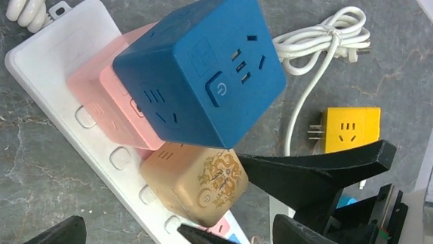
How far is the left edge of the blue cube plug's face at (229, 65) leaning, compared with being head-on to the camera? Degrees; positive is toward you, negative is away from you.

45

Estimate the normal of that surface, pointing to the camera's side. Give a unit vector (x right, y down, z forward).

[0.68, 0.04, -0.74]

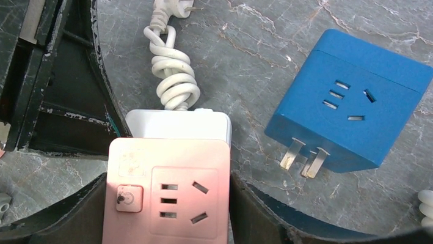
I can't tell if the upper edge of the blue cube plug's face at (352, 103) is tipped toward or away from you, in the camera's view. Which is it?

away from me

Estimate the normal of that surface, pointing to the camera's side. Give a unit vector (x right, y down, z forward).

[-0.04, -0.23, -0.97]

